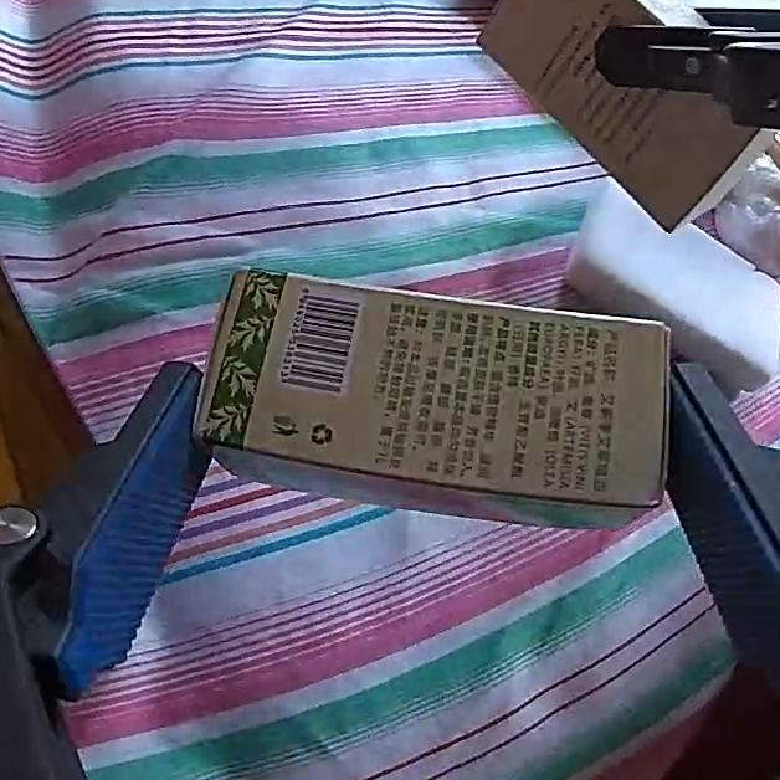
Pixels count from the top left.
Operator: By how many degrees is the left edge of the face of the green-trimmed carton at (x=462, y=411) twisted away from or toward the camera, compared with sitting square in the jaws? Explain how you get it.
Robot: Normal (right, down, forward): (-0.05, -0.33, -0.94)
Line between the fingertips: (1.00, 0.01, -0.04)
Result: 1° away
